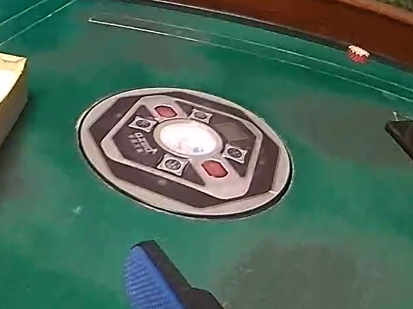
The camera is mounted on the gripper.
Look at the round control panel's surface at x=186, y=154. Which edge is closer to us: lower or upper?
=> Lower.
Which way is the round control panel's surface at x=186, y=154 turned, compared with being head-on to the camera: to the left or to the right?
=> Right.
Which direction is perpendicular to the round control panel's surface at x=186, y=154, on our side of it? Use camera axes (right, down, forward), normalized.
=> x=0.21, y=-0.82, z=-0.54
